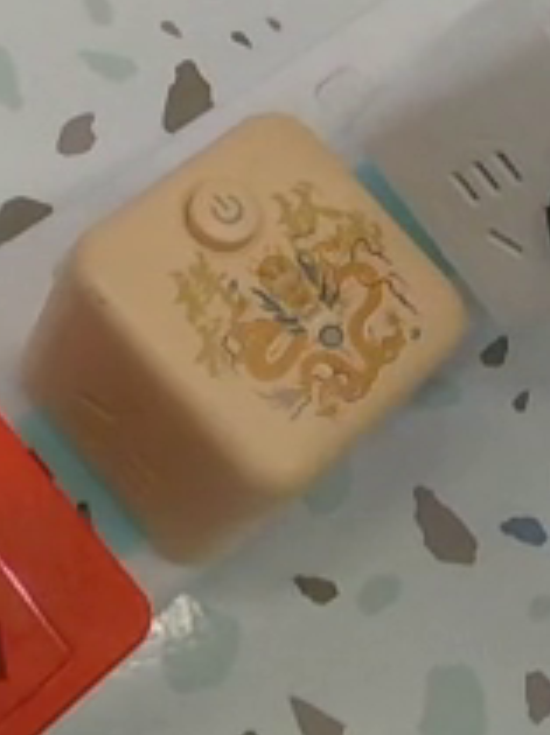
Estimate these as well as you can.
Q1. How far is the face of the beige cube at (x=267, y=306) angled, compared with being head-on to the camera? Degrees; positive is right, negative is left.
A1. 19

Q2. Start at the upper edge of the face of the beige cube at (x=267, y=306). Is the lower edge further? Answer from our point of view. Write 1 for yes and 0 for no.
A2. 0

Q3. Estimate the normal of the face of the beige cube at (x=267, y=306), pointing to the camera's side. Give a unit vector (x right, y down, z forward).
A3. [0.30, -0.34, -0.89]

